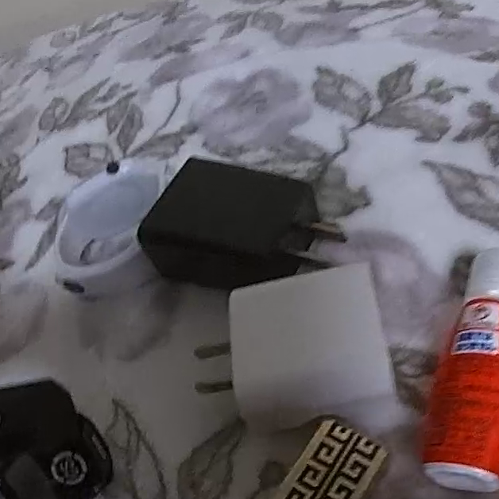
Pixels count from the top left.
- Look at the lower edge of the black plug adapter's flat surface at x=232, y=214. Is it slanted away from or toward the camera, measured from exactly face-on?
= Toward.
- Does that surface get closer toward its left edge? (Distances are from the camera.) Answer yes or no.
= No.
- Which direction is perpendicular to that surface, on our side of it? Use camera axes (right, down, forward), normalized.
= [-0.19, -0.58, -0.79]
